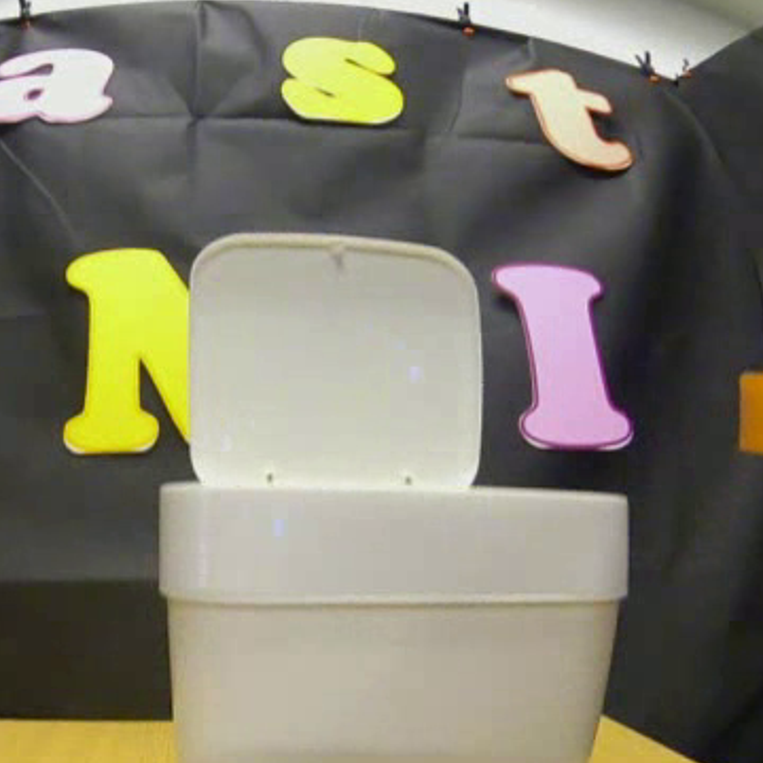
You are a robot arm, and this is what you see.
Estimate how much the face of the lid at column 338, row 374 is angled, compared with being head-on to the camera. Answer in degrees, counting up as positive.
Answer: 6
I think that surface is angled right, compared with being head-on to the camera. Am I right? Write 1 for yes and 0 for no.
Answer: 1
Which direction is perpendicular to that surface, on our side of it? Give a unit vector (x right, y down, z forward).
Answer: [0.20, -0.09, -0.97]
